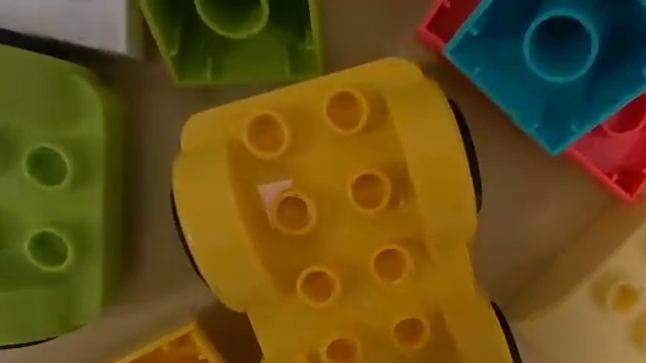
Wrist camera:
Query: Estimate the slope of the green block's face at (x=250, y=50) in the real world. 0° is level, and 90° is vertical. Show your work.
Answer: Normal (right, down, forward): x=-0.10, y=0.18, z=-0.98
Up: x=-0.05, y=0.06, z=-1.00
Result: 8 deg
